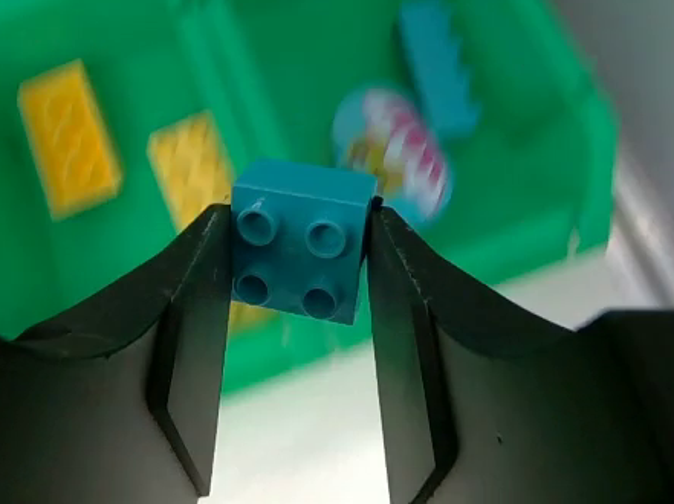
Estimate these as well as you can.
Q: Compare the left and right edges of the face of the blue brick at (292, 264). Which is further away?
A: Left
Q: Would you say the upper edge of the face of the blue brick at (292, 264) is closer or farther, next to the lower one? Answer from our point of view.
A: Closer
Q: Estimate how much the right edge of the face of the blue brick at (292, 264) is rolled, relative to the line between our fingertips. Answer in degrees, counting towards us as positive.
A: 9
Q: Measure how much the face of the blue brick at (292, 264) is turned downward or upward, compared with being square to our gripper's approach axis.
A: 30 degrees up
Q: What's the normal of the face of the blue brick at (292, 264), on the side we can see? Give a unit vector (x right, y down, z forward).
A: x=-0.11, y=0.50, z=-0.86
